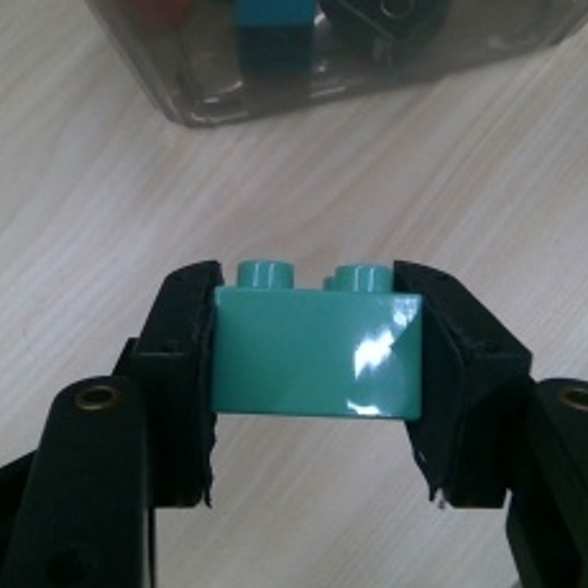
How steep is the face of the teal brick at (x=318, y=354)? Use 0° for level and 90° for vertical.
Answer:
6°
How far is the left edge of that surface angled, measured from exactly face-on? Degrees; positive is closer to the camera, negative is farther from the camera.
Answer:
4
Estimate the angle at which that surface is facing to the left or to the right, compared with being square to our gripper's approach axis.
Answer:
2° left
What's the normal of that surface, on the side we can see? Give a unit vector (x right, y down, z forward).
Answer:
(0.03, -0.11, -0.99)
